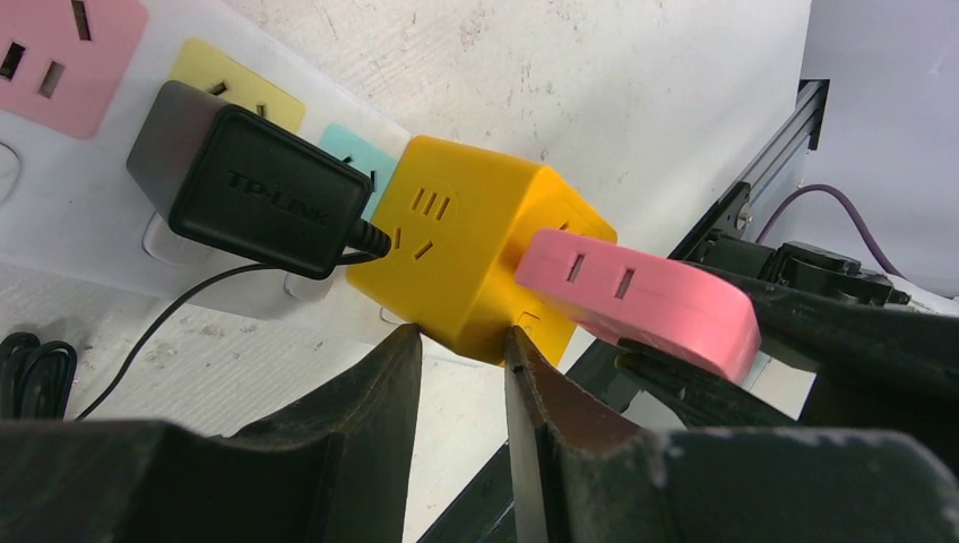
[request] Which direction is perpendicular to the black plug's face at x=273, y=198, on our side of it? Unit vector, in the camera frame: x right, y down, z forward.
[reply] (0.58, 0.33, -0.74)
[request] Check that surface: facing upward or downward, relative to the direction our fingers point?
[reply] upward
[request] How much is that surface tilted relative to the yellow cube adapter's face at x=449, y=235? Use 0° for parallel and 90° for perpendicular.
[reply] 80 degrees
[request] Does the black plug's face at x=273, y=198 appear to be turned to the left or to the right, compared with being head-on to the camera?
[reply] to the right
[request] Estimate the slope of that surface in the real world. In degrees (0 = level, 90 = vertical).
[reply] 8 degrees
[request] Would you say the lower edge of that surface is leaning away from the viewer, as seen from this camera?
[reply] yep
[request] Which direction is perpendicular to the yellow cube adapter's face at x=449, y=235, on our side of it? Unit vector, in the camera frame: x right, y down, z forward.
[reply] (-0.55, -0.28, -0.78)
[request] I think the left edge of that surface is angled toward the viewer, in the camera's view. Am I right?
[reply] nope
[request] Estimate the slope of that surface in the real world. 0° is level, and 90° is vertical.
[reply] 87 degrees
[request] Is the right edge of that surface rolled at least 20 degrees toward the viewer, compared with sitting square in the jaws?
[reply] yep
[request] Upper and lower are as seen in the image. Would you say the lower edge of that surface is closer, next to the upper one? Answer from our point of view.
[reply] yep
